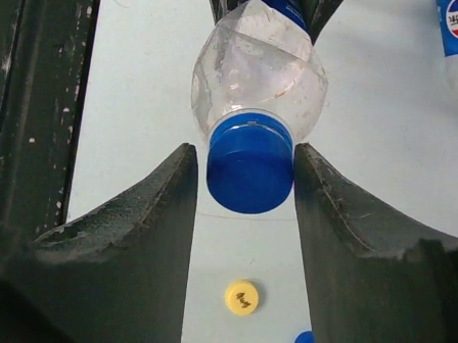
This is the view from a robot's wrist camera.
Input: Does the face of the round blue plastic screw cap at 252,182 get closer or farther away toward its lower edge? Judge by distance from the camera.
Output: Farther away
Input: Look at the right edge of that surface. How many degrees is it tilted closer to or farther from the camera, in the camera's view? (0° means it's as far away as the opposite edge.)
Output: 4 deg farther from the camera
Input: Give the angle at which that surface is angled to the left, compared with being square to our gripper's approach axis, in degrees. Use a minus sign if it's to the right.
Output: -4
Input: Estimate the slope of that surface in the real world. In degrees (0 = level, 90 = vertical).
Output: 32 deg
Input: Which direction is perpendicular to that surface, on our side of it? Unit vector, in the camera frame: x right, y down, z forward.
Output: x=0.01, y=0.52, z=-0.85
